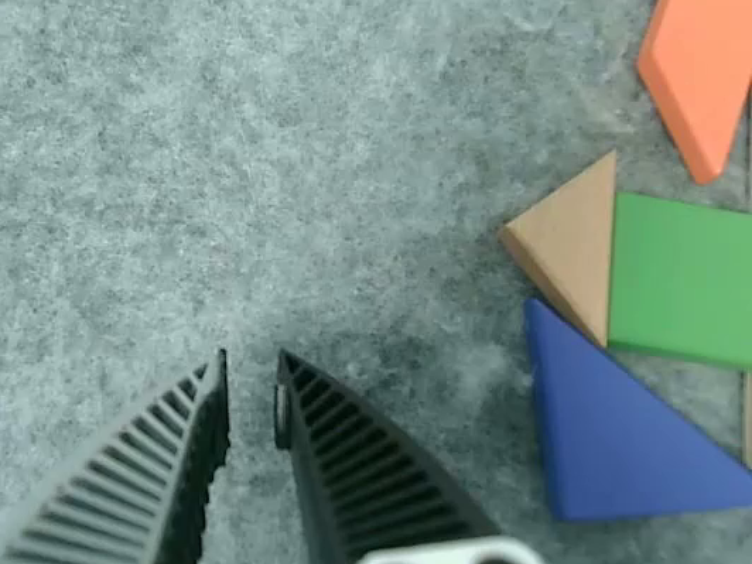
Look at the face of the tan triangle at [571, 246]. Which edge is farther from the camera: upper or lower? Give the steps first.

Normal (right, down, forward): (0.11, -0.24, -0.96)
Result: upper

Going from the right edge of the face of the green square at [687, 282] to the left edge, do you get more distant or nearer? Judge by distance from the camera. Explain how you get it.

Normal (right, down, forward): (0.10, -0.23, -0.97)
Result: nearer

